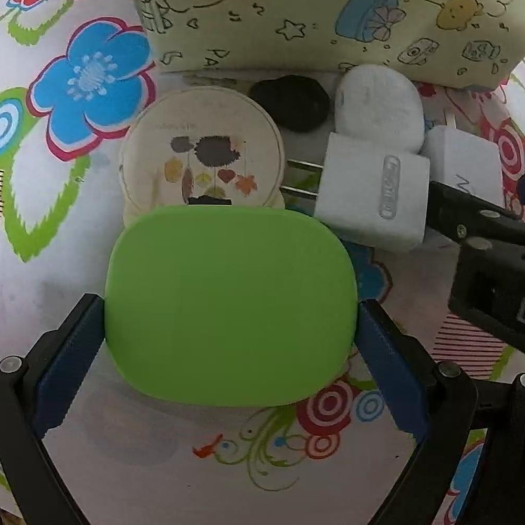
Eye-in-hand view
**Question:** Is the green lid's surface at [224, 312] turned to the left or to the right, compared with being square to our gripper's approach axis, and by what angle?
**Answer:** Left by 2°.

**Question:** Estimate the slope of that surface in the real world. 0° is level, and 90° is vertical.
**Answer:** 3°.

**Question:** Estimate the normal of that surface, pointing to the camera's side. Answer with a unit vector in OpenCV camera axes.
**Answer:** [0.09, -0.10, -0.99]

